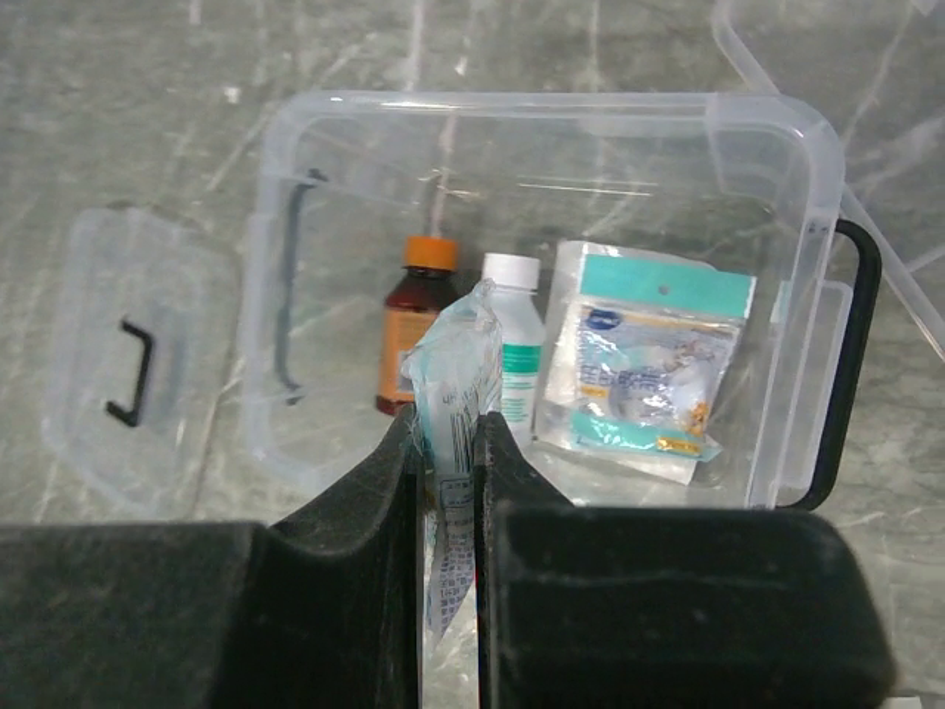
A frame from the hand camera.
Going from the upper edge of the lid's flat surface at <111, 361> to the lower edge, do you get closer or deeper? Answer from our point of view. deeper
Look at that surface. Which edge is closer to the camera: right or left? right
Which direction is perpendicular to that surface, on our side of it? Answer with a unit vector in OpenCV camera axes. [-0.42, 0.08, -0.90]
